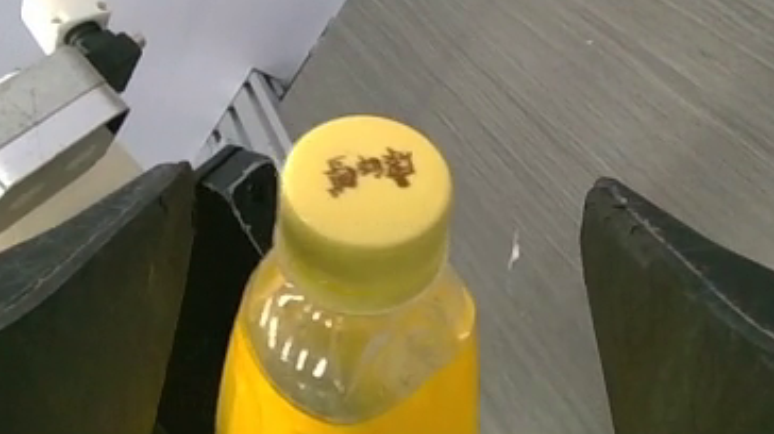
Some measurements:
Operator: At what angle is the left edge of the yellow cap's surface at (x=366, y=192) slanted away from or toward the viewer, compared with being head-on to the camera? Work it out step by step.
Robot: Normal (right, down, forward): [0.04, -0.44, -0.90]
Result: Toward by 1°
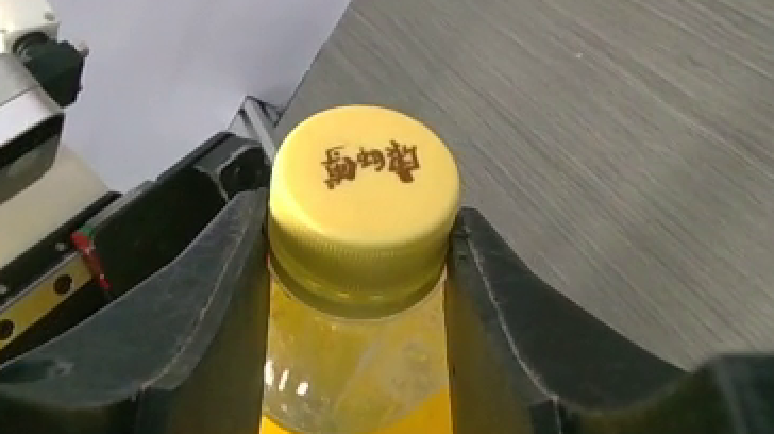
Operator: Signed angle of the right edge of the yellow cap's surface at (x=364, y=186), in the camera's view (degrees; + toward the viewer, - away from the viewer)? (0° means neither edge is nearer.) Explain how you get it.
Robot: Normal (right, down, forward): [0.10, -0.56, -0.82]
Result: -6
